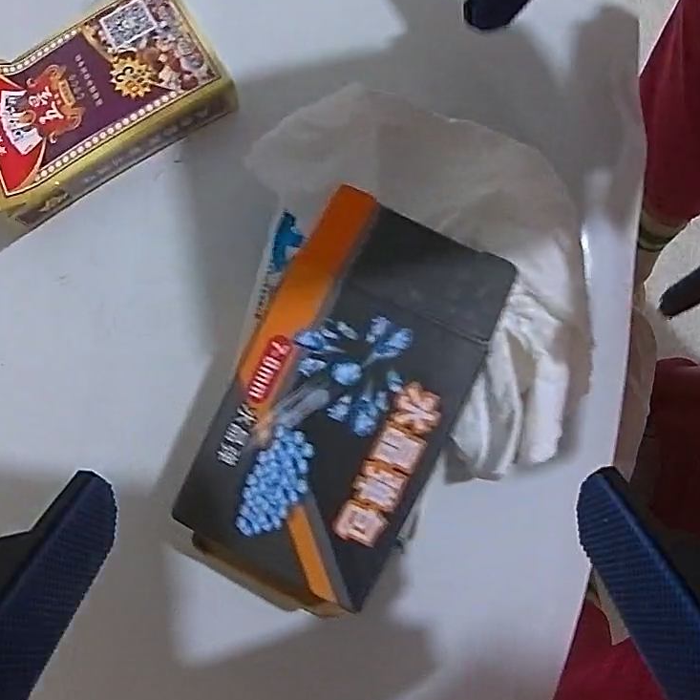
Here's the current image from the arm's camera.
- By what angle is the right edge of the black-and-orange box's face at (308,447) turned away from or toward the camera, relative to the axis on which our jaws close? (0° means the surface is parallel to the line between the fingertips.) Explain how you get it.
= Normal (right, down, forward): (-0.04, -0.07, -1.00)
Line between the fingertips: (1.00, 0.01, 0.02)
Result: toward by 4°
